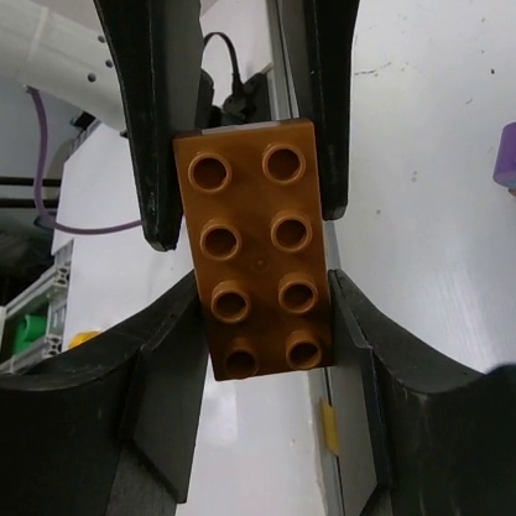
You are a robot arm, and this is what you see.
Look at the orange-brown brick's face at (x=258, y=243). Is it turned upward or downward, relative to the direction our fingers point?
Up

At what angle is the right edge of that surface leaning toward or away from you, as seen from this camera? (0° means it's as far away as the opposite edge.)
0°

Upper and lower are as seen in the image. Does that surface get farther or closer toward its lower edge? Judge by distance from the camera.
Farther

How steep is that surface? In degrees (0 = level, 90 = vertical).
60°

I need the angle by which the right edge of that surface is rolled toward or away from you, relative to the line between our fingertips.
Away by 4°

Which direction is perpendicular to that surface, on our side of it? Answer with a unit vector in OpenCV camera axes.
x=0.01, y=0.37, z=-0.93

